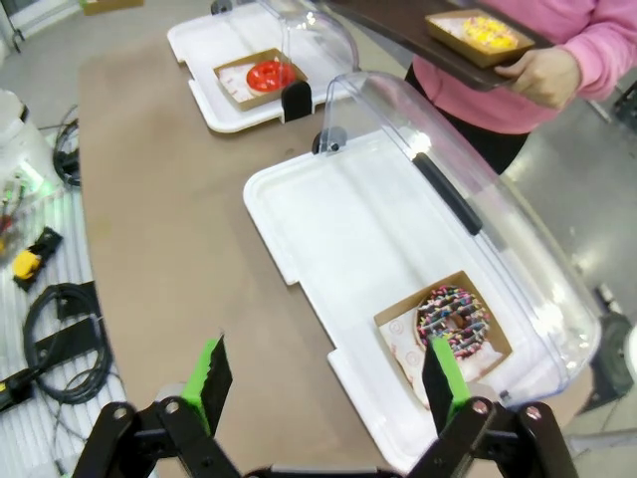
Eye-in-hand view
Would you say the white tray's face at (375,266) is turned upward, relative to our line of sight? Yes.
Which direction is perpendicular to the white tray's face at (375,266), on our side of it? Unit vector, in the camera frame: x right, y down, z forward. (0.05, -0.49, -0.87)
